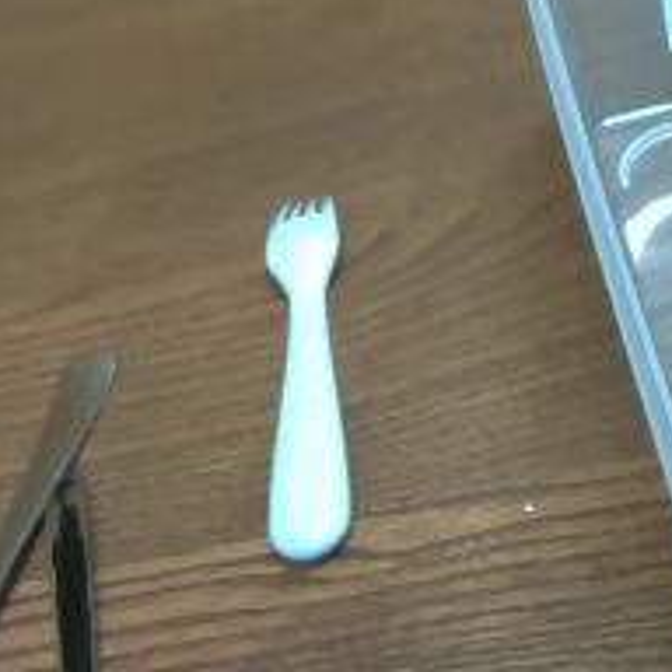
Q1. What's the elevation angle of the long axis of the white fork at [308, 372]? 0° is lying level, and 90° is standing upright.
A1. 0°.

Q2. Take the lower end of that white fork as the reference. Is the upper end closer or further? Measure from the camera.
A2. Further.

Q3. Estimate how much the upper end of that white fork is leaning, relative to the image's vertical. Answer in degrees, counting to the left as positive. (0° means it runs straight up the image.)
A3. 2

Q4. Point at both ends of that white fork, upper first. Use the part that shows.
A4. [302, 198] and [314, 560]

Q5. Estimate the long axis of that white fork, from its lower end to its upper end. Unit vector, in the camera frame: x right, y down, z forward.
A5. x=-0.05, y=-0.66, z=0.75

